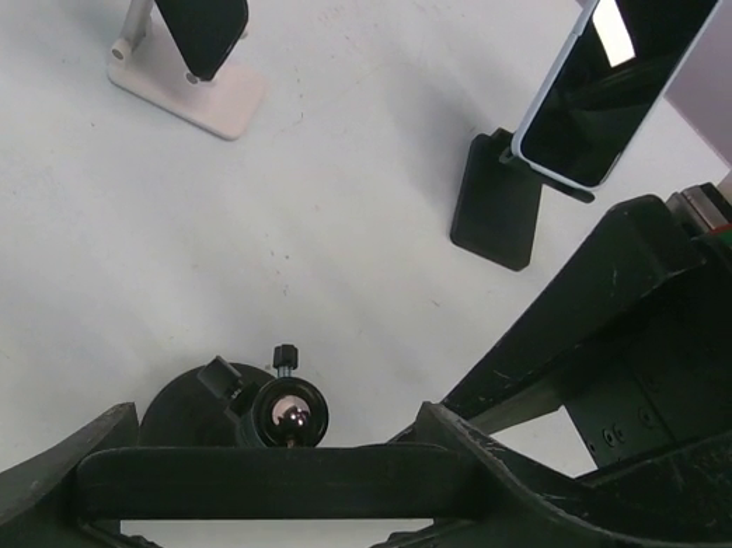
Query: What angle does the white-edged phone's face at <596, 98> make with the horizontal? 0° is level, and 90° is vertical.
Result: 47°.
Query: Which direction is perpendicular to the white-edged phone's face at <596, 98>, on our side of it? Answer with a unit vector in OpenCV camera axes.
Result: (0.04, 0.34, -0.94)
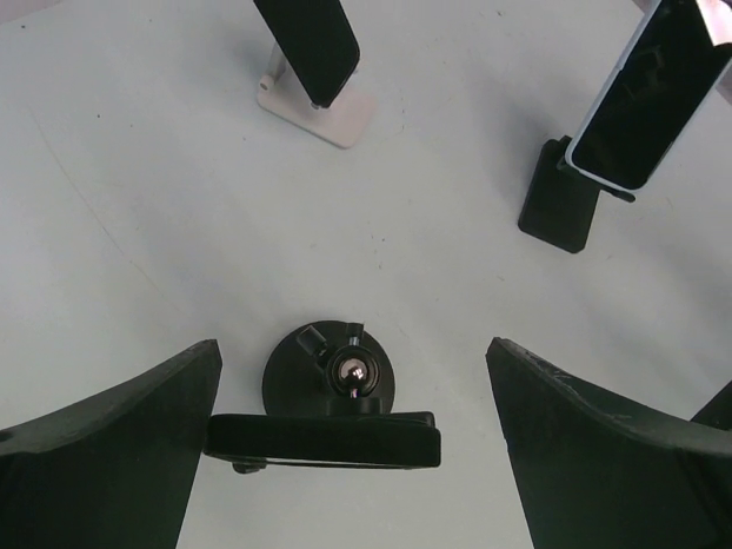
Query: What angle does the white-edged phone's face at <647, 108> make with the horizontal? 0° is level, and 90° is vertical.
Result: 47°.
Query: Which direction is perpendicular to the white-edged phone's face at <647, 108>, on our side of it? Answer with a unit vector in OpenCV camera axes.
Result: (-0.23, 0.42, -0.88)
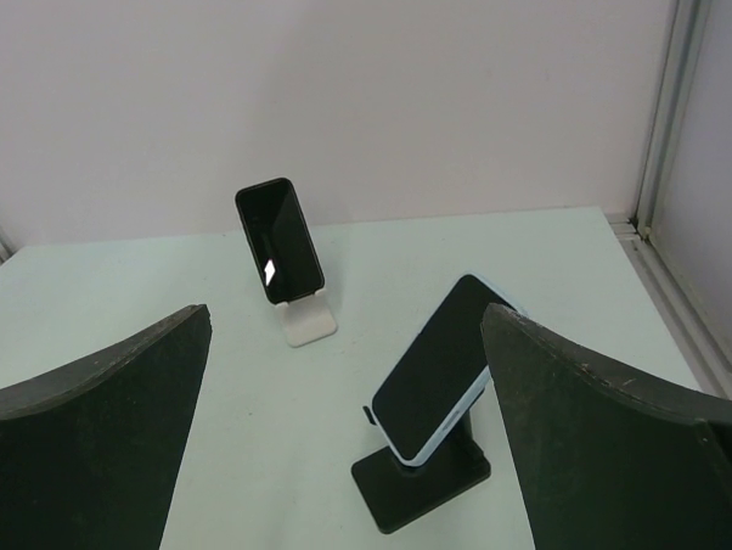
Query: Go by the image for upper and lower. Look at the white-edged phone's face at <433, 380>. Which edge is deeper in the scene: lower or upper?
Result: Upper.
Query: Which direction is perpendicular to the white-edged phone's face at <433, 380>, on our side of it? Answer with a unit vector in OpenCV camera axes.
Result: (-0.74, -0.28, -0.60)
